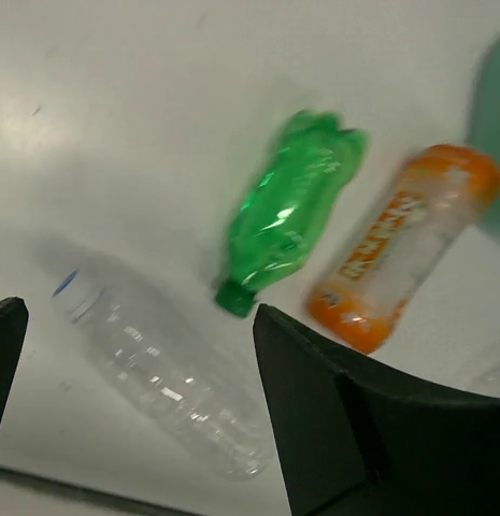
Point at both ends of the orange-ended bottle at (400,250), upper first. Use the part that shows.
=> (475,151) and (336,335)
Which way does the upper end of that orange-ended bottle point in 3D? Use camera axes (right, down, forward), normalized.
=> x=0.58, y=-0.81, z=0.09
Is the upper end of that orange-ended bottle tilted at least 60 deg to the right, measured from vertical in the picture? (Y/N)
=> N
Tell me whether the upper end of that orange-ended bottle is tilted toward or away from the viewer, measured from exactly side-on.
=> Away.
